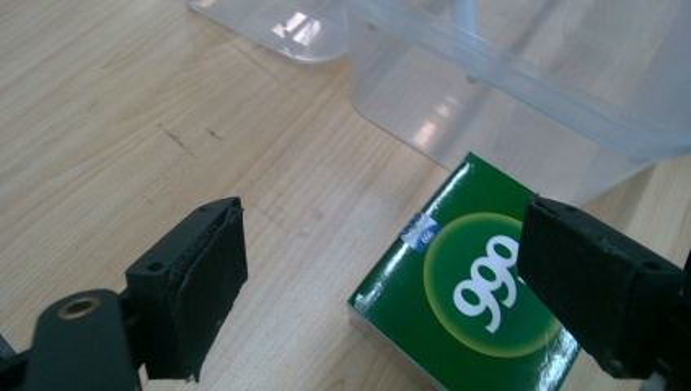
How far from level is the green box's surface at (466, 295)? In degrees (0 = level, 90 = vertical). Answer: 1°.
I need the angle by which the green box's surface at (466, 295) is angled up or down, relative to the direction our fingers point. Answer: 42° up.
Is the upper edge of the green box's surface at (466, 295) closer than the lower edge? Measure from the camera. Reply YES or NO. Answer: NO
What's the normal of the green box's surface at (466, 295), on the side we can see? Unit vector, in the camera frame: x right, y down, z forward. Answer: [-0.01, -0.41, -0.91]
